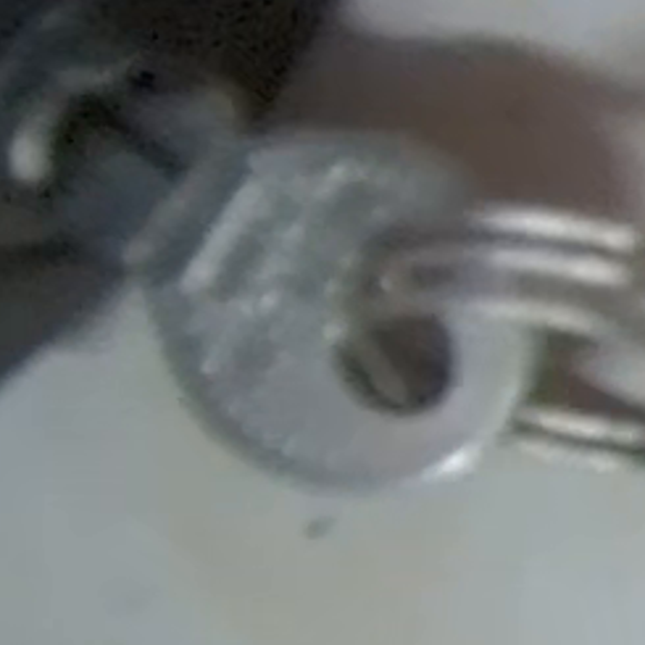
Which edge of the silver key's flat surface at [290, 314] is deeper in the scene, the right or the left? left
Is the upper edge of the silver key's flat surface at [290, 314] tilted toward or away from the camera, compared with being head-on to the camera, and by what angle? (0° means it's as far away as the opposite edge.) 16° toward
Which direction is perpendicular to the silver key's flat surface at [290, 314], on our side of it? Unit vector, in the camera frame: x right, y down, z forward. [-0.61, 0.23, -0.76]
